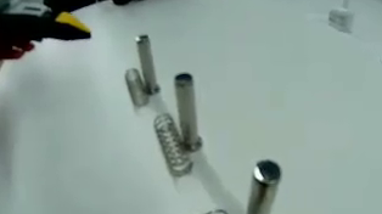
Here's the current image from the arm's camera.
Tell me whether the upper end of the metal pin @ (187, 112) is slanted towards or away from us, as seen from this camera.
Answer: towards
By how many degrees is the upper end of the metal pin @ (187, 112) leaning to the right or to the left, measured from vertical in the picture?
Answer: 7° left
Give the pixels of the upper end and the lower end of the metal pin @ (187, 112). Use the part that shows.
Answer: (182, 73) and (192, 151)
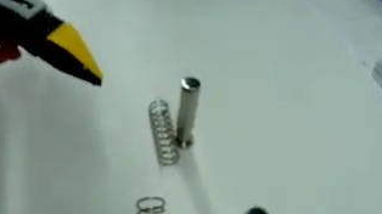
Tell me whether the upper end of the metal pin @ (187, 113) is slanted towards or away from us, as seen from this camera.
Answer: towards
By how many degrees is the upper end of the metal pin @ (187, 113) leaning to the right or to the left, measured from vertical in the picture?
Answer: 8° right
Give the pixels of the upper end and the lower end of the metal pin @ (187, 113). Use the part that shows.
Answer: (192, 77) and (181, 148)
